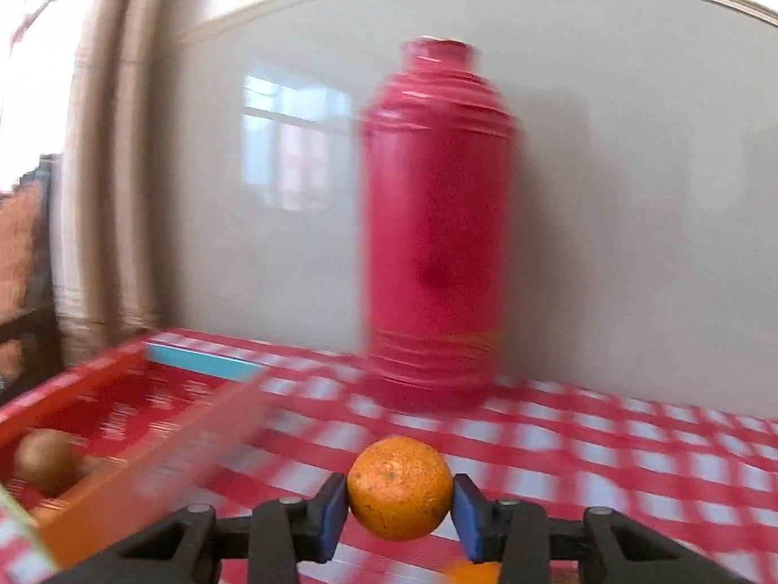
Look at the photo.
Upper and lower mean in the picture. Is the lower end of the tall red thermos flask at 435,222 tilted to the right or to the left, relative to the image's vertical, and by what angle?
1 deg to the left
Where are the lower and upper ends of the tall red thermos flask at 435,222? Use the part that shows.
429,411 and 436,38
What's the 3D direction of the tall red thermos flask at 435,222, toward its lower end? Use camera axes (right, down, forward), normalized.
[0.00, 0.97, 0.22]
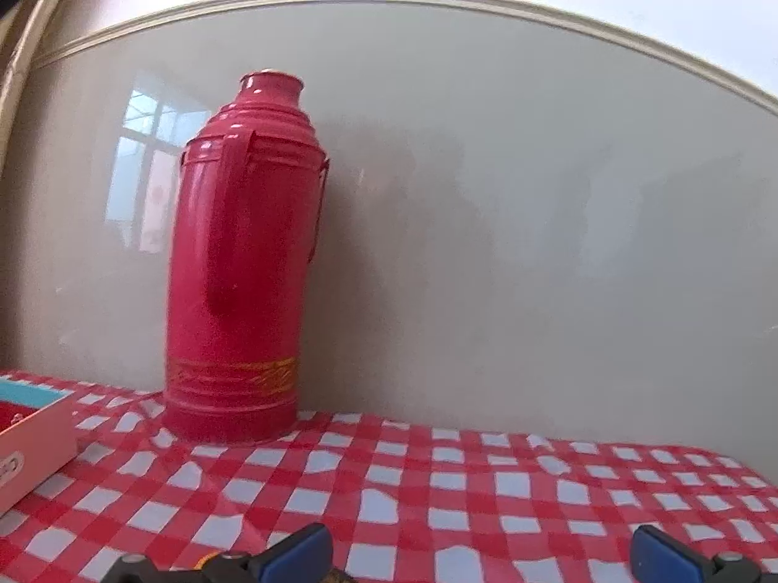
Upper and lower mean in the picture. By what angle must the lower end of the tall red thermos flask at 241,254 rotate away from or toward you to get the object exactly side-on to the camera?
turn it 2 deg toward me
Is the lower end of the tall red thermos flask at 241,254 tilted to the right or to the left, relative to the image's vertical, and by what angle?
7 deg to the left
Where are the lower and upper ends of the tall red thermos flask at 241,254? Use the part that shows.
233,442 and 278,71
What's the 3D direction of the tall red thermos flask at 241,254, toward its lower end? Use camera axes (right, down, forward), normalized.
[-0.14, 0.99, 0.09]
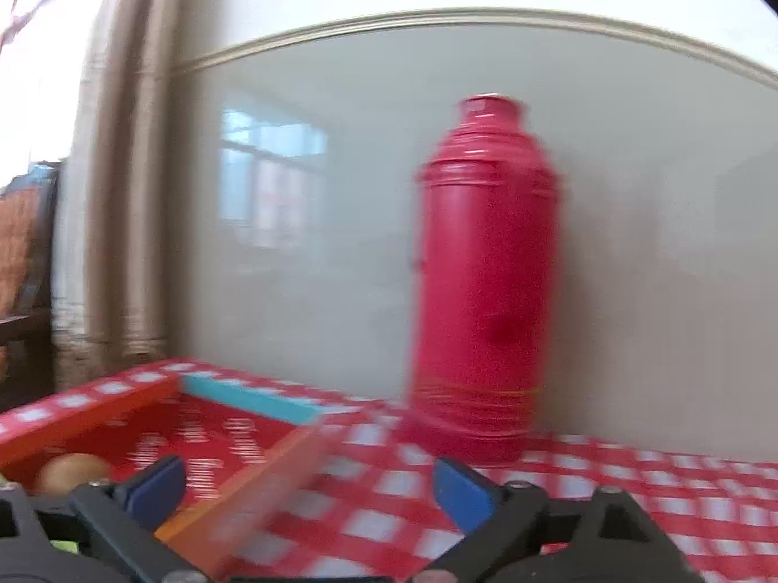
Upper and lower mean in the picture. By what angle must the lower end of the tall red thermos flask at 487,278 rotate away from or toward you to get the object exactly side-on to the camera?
turn it 4 deg toward me
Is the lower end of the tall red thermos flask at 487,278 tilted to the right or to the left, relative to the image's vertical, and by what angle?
4 deg to the left
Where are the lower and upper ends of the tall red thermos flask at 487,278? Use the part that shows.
462,463 and 489,93
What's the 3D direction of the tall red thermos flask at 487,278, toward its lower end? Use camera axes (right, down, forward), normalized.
[-0.06, 0.99, 0.10]
